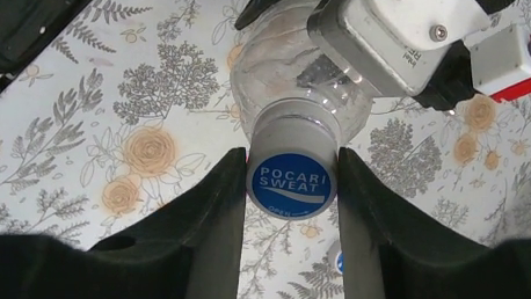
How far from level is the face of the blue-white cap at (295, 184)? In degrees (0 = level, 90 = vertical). 25°
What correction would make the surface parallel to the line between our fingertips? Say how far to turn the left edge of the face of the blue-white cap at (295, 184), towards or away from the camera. turn it towards the camera by 2°
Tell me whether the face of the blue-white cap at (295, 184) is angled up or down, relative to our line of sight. down
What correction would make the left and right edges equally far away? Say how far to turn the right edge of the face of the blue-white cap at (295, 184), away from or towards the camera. turn it away from the camera by 3°
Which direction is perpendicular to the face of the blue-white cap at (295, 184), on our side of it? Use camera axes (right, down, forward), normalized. [-0.10, 0.42, -0.90]
